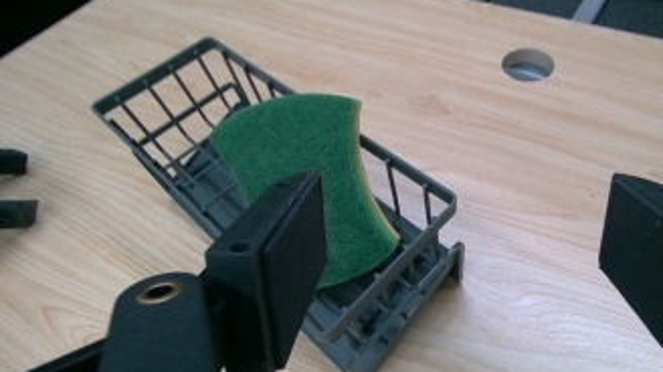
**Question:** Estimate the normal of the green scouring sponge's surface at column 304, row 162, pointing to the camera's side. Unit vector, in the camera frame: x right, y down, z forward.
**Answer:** [-0.23, 0.15, -0.96]

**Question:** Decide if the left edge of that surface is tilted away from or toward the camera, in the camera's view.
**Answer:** away

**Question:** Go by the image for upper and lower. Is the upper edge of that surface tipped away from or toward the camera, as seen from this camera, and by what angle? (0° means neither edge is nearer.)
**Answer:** 6 degrees toward

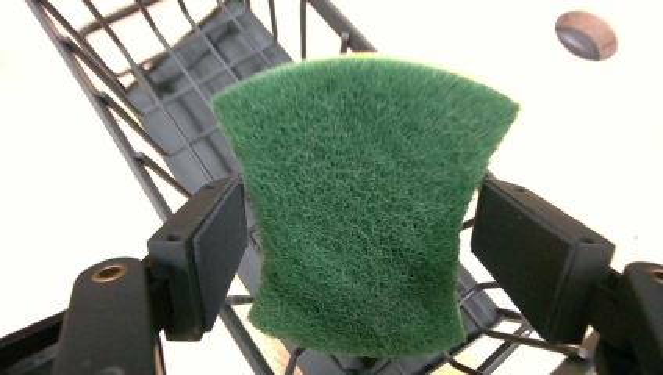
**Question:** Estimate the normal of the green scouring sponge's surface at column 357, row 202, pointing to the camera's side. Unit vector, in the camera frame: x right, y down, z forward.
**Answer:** [-0.08, 0.41, -0.91]

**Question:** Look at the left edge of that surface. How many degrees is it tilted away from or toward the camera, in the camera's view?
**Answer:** 1 degree away

